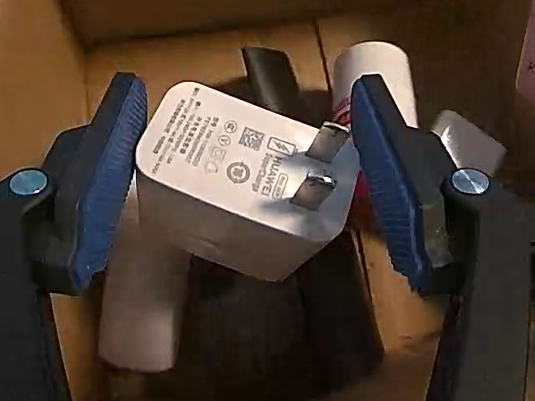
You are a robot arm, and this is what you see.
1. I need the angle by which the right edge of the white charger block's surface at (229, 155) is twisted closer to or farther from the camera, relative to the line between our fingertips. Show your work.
Normal (right, down, forward): (0.16, -0.27, -0.95)
Line between the fingertips: (1.00, -0.01, 0.06)
Result: farther by 6 deg
